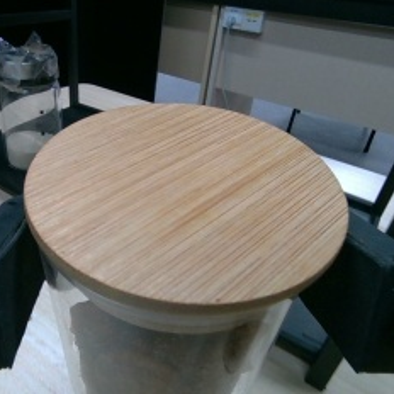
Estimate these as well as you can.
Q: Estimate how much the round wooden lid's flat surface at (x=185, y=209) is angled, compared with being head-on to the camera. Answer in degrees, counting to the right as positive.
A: 11
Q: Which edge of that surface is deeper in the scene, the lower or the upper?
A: Upper.
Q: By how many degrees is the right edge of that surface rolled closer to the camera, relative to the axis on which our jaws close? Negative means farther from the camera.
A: -2
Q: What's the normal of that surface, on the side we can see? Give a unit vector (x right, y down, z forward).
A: [0.15, -0.75, -0.64]
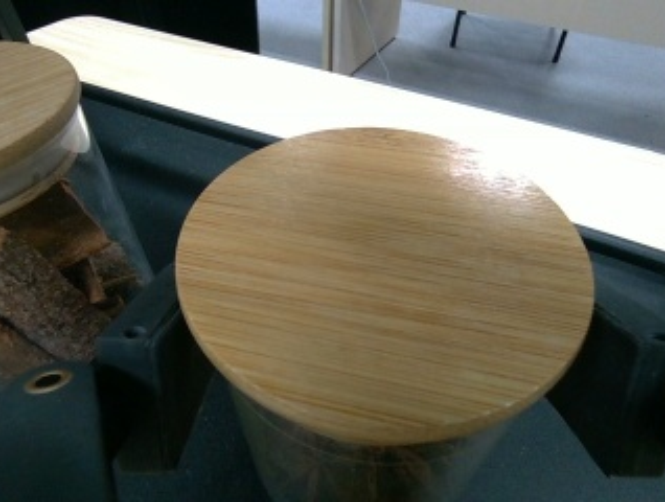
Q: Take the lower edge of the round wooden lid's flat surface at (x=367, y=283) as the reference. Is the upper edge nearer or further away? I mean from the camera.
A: Further away.
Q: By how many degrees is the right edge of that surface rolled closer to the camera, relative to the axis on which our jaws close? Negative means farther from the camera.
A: 1
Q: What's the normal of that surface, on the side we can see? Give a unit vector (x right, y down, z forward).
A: [0.00, -0.69, -0.73]
